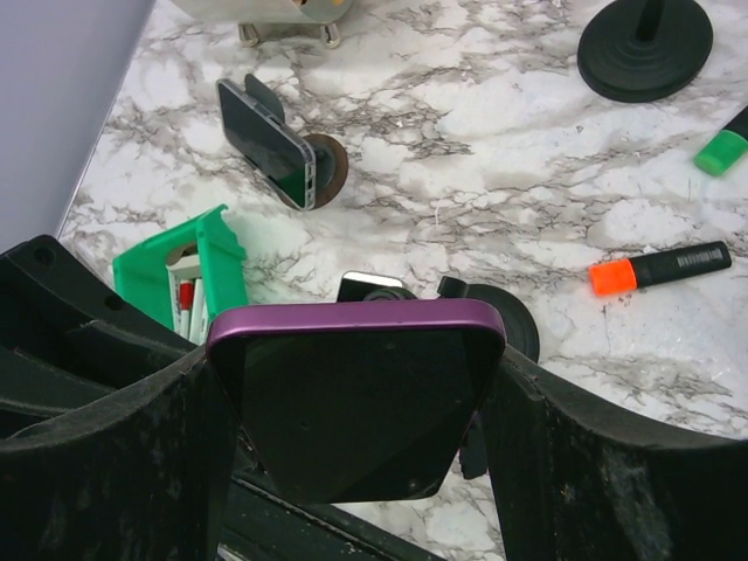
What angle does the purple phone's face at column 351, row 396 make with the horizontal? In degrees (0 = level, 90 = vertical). 62 deg
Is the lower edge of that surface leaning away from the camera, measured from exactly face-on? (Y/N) Y
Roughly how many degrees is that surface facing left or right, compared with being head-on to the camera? 0 deg
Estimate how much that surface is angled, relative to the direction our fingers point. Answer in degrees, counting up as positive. 3
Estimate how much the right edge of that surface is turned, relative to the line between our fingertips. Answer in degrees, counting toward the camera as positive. -1
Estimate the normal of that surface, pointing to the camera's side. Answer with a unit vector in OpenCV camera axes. x=0.02, y=0.72, z=-0.69
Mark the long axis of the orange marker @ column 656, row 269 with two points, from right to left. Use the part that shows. column 729, row 254 and column 591, row 281
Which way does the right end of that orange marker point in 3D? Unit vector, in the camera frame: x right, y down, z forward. x=0.95, y=-0.20, z=-0.24
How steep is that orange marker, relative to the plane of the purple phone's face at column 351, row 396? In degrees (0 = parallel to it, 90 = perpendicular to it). 2 deg
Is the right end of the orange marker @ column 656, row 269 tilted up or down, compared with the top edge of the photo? Up
